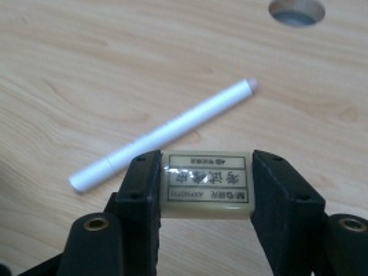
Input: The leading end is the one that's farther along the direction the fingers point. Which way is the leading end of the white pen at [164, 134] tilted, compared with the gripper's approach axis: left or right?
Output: Right
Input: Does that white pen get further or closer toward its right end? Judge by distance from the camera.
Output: Further
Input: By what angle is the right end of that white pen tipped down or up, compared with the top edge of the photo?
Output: Up by 29 deg
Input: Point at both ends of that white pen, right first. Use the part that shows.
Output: [256, 82] and [72, 185]
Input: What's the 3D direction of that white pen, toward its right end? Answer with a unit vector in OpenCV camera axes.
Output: x=0.83, y=-0.47, z=0.30
